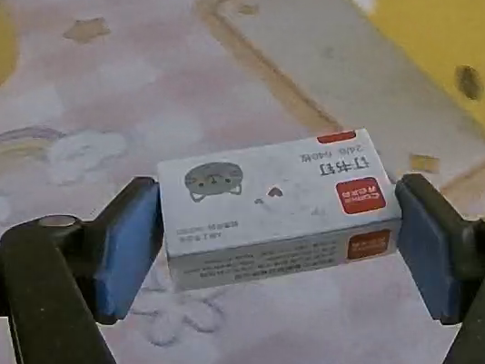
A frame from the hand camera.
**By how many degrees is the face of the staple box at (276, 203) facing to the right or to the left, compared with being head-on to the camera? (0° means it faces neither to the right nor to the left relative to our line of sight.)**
Left by 1 degree

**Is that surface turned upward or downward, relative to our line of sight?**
Up

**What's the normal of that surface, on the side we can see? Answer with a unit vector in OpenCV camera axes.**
[-0.04, -0.66, -0.75]

